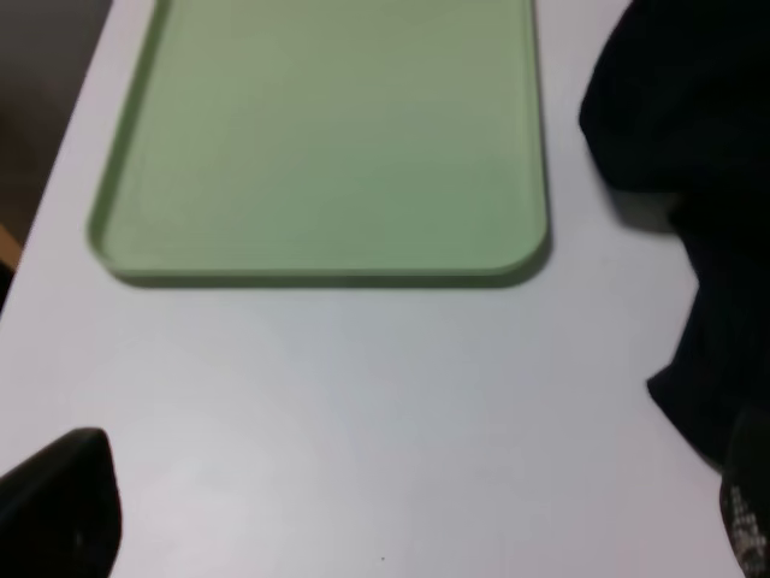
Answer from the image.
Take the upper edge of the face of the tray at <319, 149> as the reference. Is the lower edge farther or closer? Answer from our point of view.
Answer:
Closer.
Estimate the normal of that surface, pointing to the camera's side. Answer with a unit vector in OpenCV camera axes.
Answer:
[-0.06, -0.51, -0.86]
